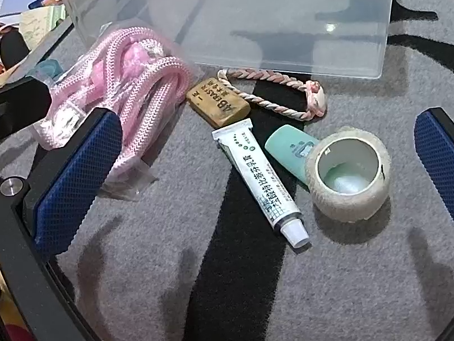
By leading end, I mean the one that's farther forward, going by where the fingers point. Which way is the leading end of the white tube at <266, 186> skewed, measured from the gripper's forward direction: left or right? left
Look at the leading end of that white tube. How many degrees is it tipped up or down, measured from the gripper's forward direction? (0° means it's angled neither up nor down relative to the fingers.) up by 13°
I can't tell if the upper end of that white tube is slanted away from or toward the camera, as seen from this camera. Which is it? away from the camera
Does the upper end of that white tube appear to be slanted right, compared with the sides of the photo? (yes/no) no
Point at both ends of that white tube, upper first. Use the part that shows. <228, 123> and <306, 248>
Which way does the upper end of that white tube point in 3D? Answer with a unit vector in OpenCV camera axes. (-0.36, -0.73, 0.58)
